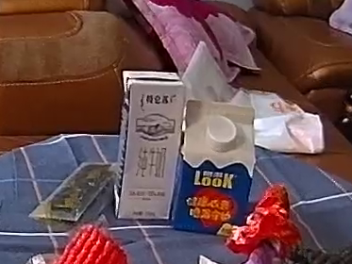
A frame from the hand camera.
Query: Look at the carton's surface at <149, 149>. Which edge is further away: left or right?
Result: the right edge
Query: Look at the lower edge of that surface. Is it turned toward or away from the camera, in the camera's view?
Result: away from the camera
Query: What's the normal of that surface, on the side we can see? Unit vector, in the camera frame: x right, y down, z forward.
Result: x=0.19, y=0.34, z=-0.92
